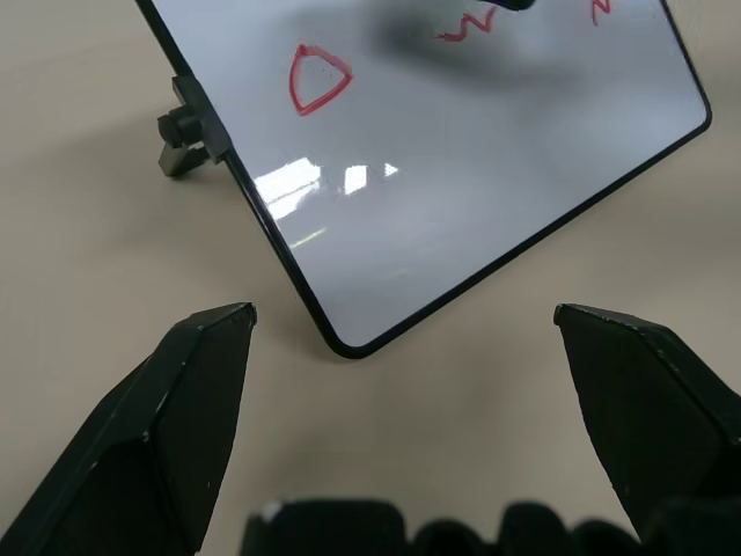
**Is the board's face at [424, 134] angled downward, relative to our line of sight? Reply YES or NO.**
NO

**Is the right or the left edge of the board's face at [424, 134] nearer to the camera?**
left

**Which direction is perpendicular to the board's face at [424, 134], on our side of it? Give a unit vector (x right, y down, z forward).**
x=0.36, y=-0.09, z=-0.93

